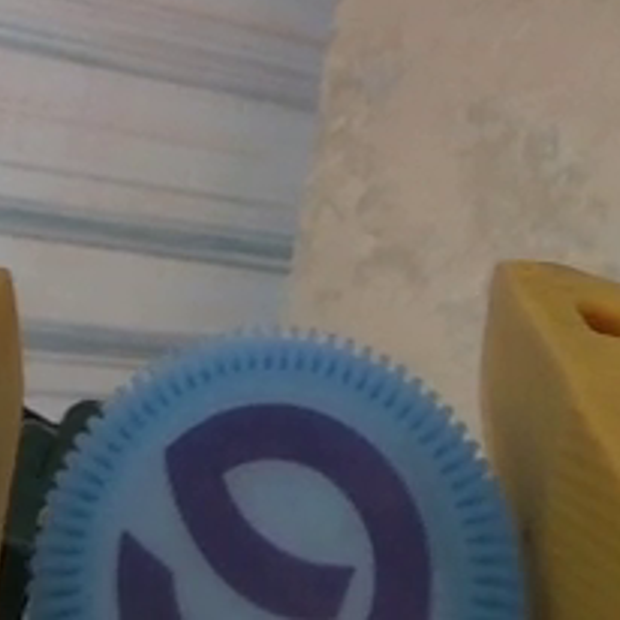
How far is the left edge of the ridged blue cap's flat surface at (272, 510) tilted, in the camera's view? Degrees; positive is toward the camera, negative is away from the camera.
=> 6
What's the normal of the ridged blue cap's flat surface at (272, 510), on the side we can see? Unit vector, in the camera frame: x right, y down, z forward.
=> (0.13, -0.11, -0.99)
